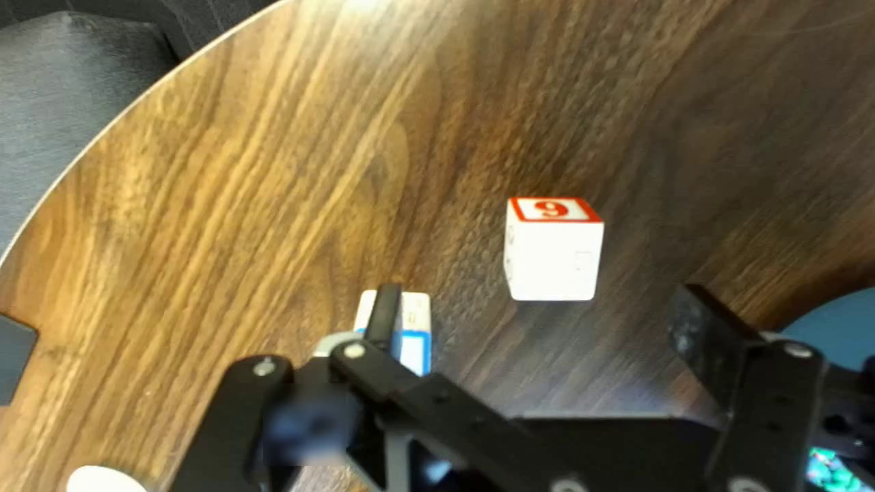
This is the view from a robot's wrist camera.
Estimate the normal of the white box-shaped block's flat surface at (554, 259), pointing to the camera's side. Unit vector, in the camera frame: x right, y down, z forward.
[0.02, 0.37, -0.93]

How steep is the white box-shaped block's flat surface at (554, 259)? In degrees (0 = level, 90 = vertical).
1 deg

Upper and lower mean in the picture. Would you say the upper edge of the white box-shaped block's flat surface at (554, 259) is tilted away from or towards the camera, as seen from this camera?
Towards the camera

